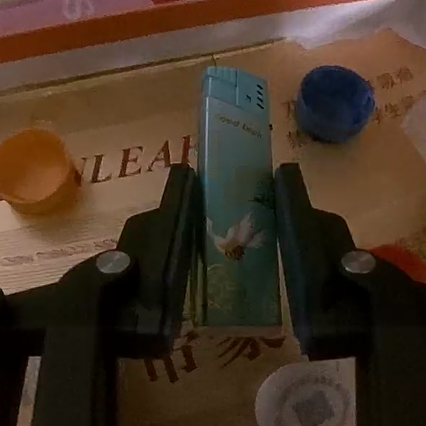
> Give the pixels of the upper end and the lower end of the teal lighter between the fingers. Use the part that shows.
(234, 66) and (241, 335)
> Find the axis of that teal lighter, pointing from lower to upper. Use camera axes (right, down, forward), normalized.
x=0.00, y=-0.94, z=0.34
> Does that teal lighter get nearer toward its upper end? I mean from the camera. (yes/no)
no
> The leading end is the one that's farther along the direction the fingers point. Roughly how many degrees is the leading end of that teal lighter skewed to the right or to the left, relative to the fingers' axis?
2 degrees left
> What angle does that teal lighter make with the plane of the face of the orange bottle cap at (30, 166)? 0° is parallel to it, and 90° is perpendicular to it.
8 degrees
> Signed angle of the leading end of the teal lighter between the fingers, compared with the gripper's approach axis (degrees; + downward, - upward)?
-36
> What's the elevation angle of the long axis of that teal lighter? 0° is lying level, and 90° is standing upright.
0 degrees
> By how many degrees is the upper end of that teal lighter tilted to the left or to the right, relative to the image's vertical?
2 degrees left
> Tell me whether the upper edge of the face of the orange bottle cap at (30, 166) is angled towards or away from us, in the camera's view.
away
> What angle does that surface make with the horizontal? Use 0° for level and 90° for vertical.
8 degrees
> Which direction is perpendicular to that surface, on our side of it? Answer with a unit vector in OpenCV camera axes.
x=0.14, y=-0.20, z=-0.97
